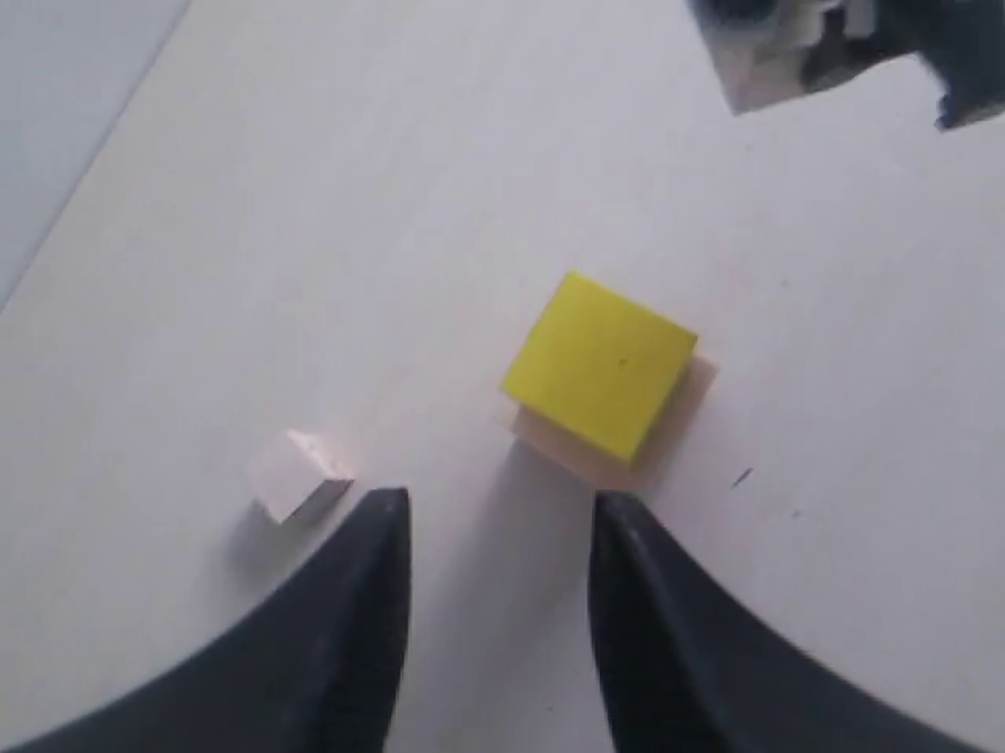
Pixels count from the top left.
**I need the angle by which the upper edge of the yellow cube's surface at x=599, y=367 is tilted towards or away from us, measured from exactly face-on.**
12 degrees away.

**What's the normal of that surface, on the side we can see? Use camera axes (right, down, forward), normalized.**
[-0.18, -0.20, -0.96]

